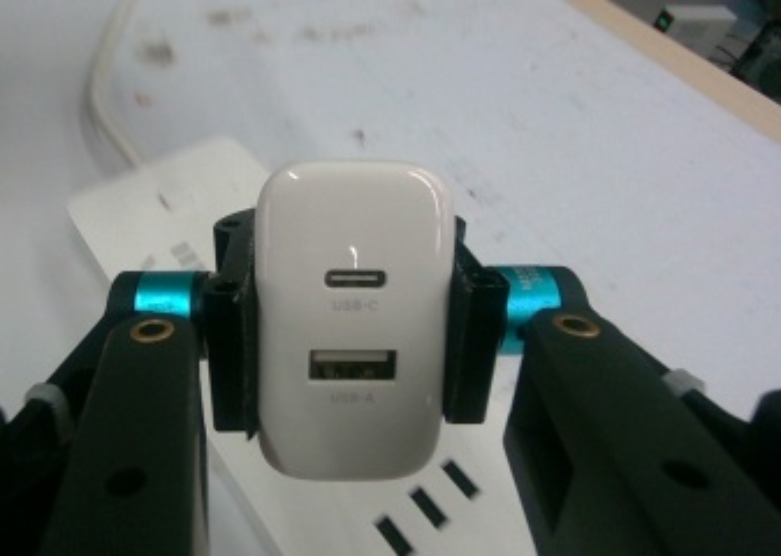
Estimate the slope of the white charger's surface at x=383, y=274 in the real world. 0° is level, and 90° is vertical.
44°.

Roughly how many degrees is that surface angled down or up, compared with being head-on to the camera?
Down by 7°.

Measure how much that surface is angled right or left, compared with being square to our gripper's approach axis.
Right by 2°.

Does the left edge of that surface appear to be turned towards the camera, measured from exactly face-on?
Yes.

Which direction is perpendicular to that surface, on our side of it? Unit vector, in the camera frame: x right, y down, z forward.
[0.22, 0.12, -0.97]

